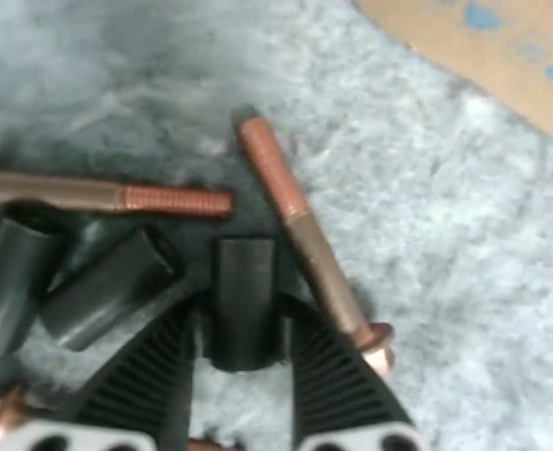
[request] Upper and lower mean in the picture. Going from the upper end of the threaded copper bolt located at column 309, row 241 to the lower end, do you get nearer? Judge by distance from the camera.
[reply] no
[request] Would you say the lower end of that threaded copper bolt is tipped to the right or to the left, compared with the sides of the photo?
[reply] right
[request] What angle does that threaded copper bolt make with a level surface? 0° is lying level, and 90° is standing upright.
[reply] 1°
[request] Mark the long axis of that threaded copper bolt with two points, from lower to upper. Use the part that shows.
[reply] column 381, row 375 and column 243, row 114
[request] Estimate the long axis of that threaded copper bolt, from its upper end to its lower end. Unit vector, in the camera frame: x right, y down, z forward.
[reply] (0.47, 0.88, 0.09)
